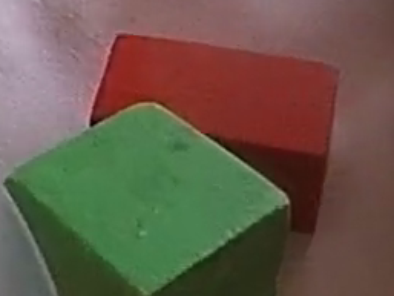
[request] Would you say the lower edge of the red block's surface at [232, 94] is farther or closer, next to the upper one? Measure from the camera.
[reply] Closer.
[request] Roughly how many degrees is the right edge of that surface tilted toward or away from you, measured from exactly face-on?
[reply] Away by 10 deg.
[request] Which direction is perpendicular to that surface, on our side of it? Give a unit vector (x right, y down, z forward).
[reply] x=0.11, y=-0.62, z=-0.77
